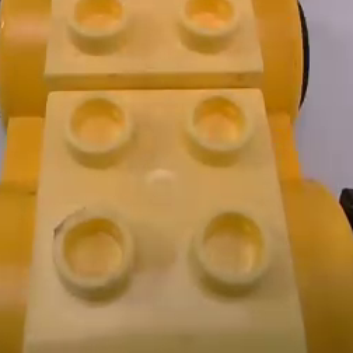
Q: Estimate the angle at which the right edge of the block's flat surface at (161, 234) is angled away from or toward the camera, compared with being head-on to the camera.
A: away by 2 degrees
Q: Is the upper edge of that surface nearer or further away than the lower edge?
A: further away
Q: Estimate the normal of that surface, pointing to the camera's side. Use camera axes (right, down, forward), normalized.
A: (0.05, -0.37, -0.93)
